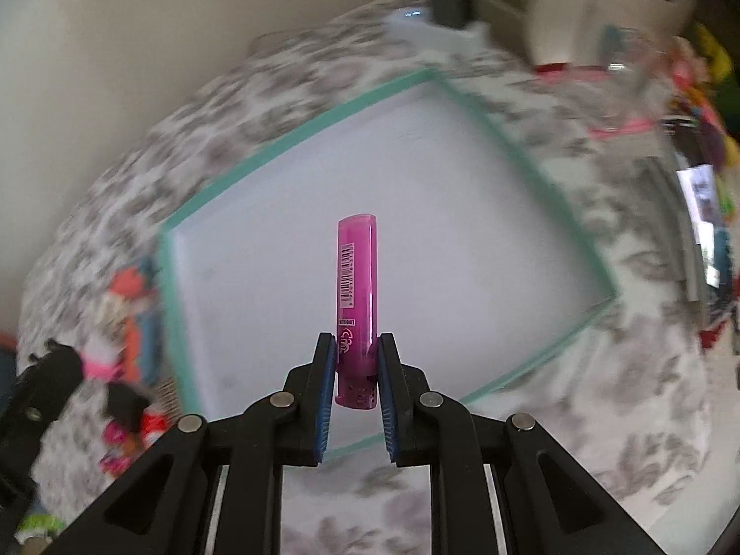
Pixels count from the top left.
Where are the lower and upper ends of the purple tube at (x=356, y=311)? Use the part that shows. (x=356, y=409) and (x=355, y=214)
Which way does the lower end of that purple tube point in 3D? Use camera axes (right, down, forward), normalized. x=0.01, y=1.00, z=-0.07
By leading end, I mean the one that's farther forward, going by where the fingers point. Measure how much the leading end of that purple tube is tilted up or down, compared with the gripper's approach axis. Up by 68 degrees.
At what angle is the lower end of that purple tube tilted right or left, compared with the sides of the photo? 0 degrees.
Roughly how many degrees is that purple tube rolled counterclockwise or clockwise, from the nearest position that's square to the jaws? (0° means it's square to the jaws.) Counterclockwise by 1 degree.
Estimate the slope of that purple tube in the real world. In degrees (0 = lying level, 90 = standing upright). 12 degrees.
